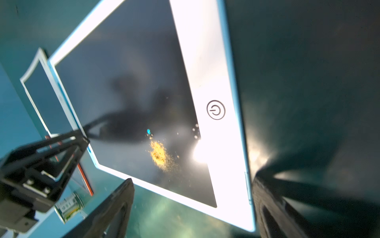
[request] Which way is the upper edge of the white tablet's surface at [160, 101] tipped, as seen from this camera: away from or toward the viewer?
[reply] Toward
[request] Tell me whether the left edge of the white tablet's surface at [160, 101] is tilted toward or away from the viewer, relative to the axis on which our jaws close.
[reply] Away
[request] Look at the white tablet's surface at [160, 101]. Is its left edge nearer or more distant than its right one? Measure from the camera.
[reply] More distant
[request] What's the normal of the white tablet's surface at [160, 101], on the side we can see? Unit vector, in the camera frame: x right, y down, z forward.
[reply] (-0.51, 0.38, -0.78)
